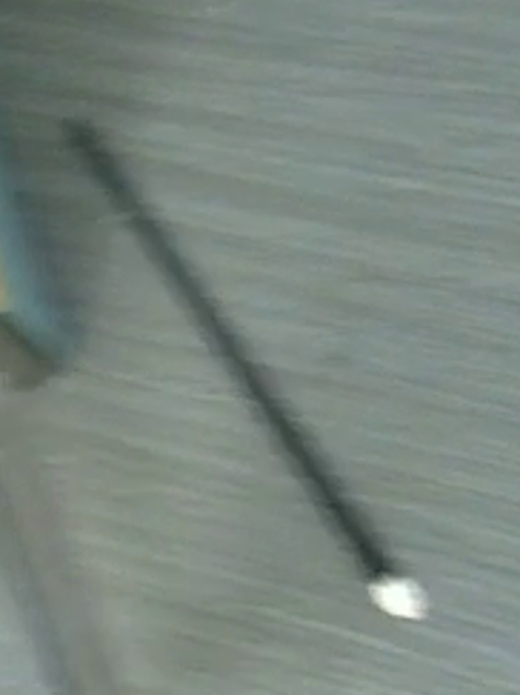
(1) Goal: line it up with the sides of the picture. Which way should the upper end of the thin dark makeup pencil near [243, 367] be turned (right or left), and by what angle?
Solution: turn it 34 deg right
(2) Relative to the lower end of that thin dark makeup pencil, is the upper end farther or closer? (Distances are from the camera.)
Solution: farther
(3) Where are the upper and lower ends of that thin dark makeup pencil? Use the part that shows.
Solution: [72, 119] and [416, 620]
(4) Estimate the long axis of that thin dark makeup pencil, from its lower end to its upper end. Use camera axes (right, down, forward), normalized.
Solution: x=-0.55, y=-0.81, z=0.19
